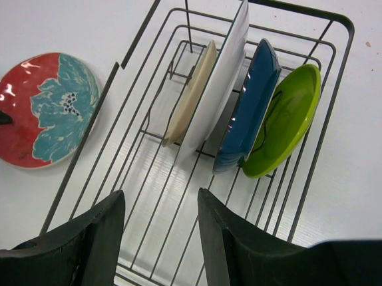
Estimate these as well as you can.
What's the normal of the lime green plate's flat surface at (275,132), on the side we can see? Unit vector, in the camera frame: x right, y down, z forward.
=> [-0.90, -0.43, -0.11]
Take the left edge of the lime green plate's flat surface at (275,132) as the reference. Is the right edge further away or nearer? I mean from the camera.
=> Nearer
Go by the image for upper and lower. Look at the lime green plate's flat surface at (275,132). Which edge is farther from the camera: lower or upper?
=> Upper
